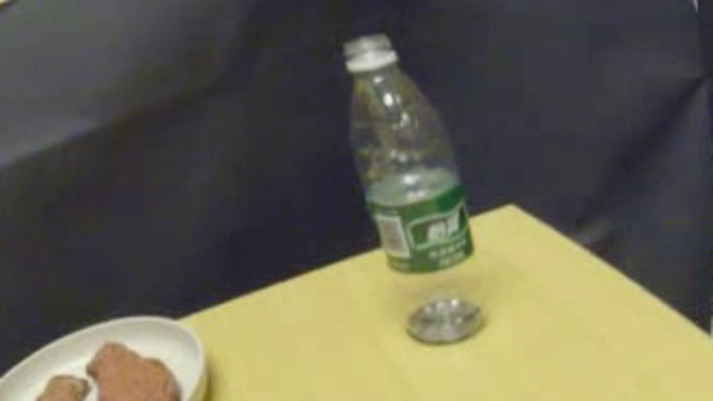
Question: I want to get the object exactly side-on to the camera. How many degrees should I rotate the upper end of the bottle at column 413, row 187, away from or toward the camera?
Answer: Turn it away from the camera by 11 deg.

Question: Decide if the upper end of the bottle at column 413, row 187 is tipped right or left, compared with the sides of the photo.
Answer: Left.

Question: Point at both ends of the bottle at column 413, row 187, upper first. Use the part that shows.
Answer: column 368, row 35 and column 446, row 342

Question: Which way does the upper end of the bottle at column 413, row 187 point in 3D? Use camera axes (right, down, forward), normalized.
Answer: x=-0.22, y=-0.96, z=-0.19

